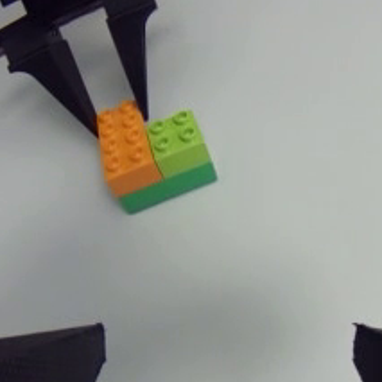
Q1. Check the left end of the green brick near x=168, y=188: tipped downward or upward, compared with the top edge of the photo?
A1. down

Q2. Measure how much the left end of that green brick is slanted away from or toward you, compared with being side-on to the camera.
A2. away by 7°

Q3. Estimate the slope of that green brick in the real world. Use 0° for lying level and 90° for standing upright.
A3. 2°

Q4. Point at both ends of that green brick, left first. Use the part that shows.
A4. x=122, y=208 and x=214, y=169

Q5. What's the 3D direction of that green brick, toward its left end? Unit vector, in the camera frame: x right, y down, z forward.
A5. [-0.92, 0.38, 0.08]

